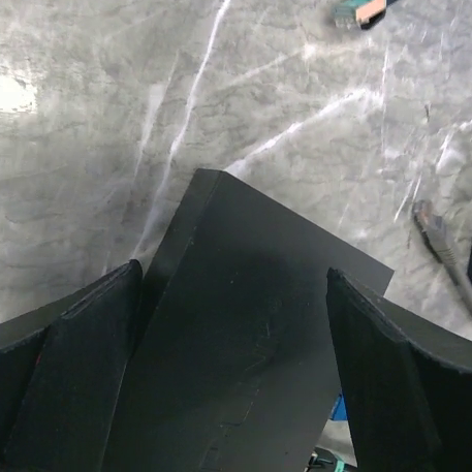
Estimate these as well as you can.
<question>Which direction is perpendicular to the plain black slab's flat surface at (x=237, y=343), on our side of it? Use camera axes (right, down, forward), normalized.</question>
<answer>(0.46, 0.16, -0.88)</answer>
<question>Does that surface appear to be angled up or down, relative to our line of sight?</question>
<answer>Down</answer>
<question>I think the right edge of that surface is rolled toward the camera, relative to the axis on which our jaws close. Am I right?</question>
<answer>No</answer>
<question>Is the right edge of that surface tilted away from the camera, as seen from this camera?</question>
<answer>Yes</answer>
